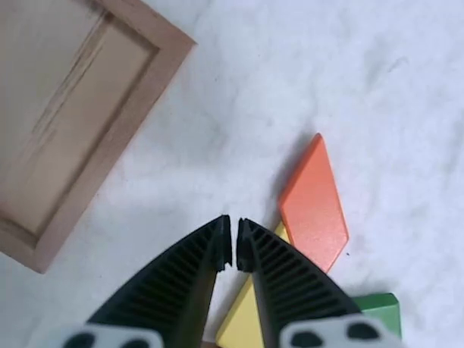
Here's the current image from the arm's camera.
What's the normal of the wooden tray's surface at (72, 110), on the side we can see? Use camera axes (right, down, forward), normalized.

[-0.03, 0.23, -0.97]

